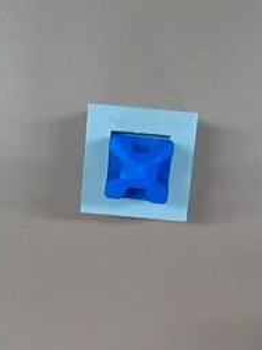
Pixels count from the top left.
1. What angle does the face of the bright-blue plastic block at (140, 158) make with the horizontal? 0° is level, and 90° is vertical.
3 degrees
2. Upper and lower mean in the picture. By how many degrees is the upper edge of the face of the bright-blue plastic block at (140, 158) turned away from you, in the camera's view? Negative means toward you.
1
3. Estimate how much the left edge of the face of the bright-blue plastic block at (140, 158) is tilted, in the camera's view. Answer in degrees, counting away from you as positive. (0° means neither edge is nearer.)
-1
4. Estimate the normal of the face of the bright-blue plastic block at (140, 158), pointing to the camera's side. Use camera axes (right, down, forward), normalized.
[0.00, 0.01, -1.00]
